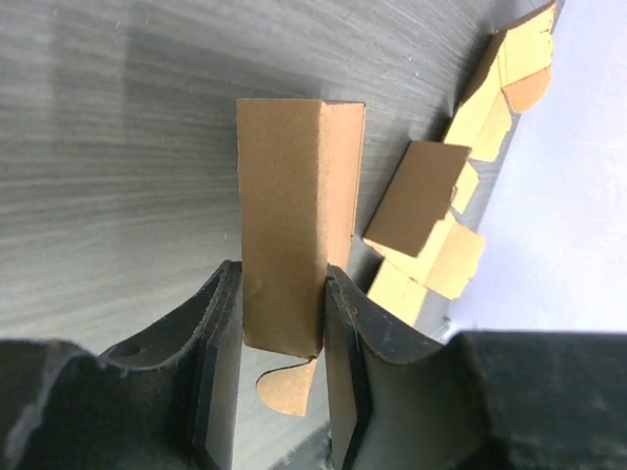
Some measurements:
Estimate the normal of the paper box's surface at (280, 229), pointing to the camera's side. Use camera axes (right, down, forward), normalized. [-0.14, 0.26, -0.96]
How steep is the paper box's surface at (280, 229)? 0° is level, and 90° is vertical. 62 deg
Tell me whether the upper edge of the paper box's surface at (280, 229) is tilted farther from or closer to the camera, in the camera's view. Closer
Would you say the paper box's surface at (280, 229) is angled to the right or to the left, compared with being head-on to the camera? Left
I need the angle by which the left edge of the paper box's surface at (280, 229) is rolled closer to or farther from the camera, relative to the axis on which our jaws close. 12 deg farther
